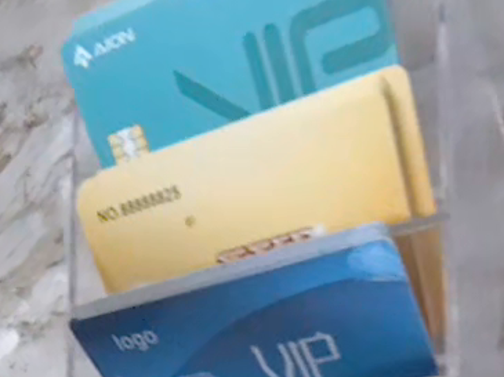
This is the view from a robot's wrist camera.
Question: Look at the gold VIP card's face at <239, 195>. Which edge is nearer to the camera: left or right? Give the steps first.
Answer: Normal (right, down, forward): [-0.42, 0.07, -0.90]
Result: right

